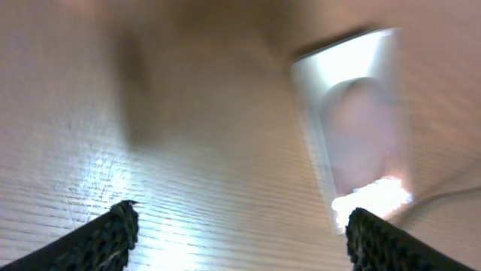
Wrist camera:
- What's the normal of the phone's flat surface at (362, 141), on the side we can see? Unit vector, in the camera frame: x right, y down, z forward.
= [0.28, 0.20, -0.94]
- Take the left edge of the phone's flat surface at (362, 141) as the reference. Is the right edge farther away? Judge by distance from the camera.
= Yes
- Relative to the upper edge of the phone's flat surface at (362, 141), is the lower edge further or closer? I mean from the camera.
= Further
